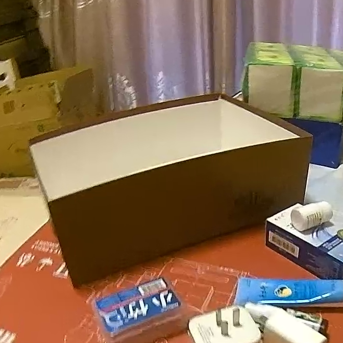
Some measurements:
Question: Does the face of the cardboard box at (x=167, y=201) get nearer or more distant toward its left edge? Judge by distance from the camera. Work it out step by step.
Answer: Normal (right, down, forward): [0.40, 0.37, -0.83]
Result: nearer

